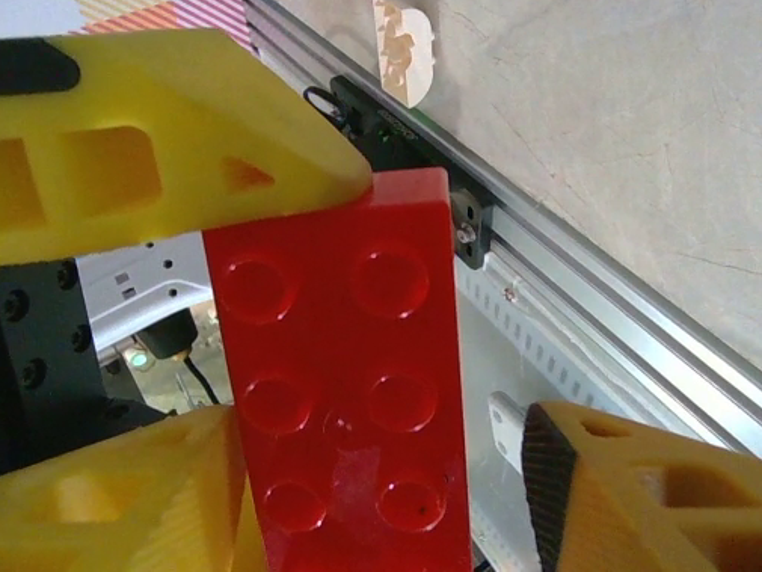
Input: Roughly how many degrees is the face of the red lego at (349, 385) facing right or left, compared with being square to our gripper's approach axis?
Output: left by 2 deg
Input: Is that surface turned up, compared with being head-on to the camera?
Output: no
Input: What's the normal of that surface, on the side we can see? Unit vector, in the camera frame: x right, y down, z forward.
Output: (-0.03, 0.37, -0.93)
